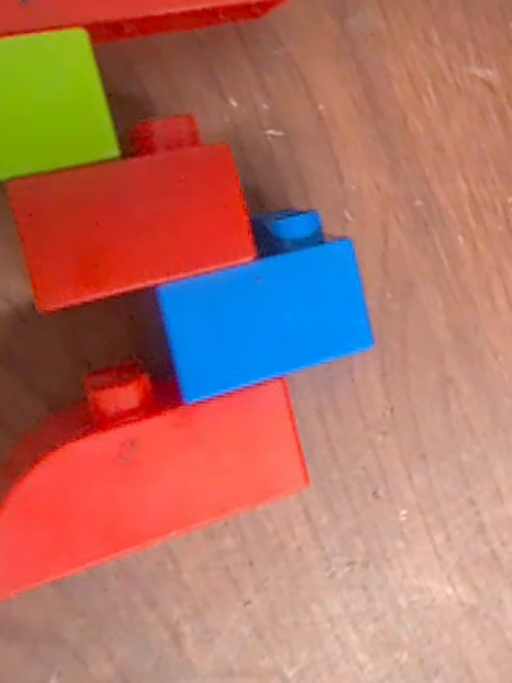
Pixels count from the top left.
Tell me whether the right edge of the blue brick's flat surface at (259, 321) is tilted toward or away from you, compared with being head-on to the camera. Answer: Away from me
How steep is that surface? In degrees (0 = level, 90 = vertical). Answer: 2 deg
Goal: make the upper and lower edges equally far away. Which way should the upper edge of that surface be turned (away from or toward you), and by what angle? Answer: Turn it 5 deg away from me
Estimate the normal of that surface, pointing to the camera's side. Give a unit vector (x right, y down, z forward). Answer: (0.17, 0.10, -0.98)
